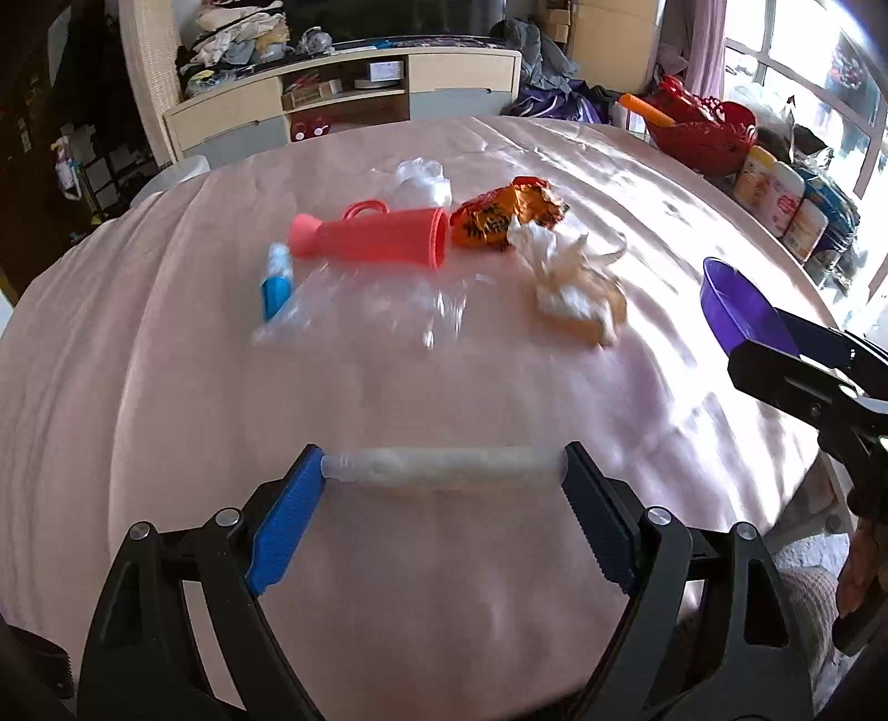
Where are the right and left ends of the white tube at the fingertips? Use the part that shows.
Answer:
<566, 465> and <321, 462>
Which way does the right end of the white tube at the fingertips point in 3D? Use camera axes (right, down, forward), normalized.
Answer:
x=1.00, y=0.01, z=-0.01
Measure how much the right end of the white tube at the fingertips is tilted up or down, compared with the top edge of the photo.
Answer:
1° down
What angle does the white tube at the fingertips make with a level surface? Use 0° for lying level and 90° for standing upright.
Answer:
1°
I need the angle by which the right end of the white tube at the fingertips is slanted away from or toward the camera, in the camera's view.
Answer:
1° toward
